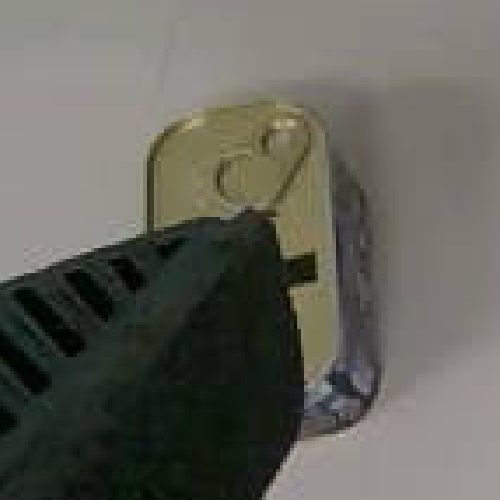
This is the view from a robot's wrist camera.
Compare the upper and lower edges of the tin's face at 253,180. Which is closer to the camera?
Lower
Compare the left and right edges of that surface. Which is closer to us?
Right
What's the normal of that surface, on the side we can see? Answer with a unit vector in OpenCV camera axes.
[-0.45, -0.24, -0.86]
